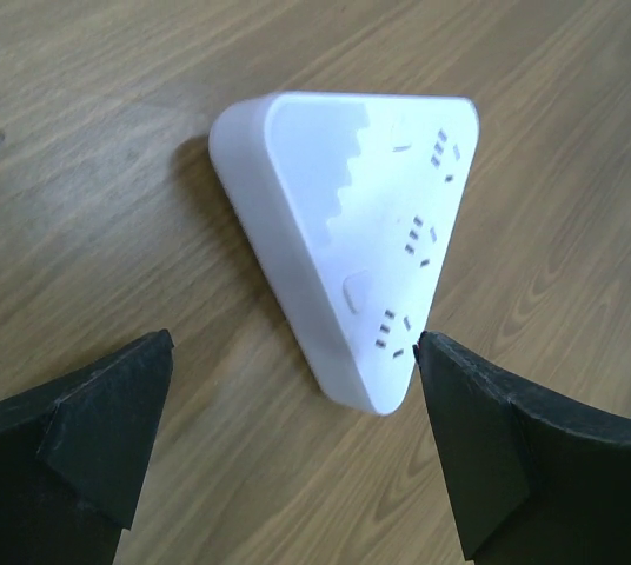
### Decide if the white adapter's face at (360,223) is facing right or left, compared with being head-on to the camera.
Right.

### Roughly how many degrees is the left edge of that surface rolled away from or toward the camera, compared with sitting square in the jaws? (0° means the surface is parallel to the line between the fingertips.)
44 deg toward the camera.

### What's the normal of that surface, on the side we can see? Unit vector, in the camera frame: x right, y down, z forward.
(0.69, 0.10, -0.71)

